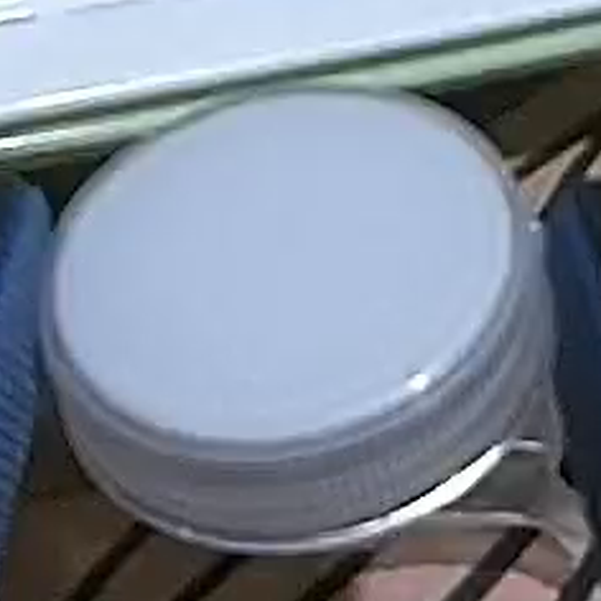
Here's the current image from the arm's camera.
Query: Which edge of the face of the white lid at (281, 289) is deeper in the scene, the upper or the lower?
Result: the upper edge
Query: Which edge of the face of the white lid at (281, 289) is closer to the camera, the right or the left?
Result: the right edge
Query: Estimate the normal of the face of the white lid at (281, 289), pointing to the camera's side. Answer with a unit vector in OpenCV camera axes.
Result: x=-0.12, y=-0.59, z=-0.79
